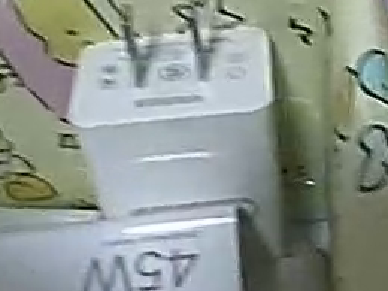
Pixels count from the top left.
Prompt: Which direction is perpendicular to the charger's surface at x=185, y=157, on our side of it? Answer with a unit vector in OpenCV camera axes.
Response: [-0.04, 0.61, -0.79]

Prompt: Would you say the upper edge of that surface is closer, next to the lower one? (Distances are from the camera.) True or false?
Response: True

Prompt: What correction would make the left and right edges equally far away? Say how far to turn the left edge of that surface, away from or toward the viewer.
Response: Turn it 3 degrees toward the viewer

